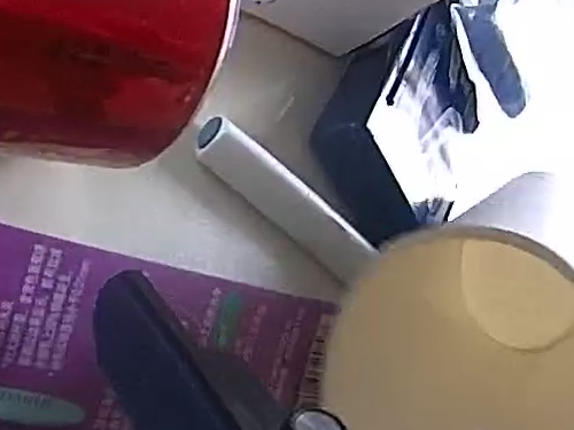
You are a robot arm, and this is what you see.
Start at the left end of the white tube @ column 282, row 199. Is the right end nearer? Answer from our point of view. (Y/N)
N

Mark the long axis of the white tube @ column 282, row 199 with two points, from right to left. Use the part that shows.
column 363, row 272 and column 199, row 129

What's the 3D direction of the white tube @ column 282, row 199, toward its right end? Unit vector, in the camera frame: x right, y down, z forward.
[0.65, 0.52, 0.56]

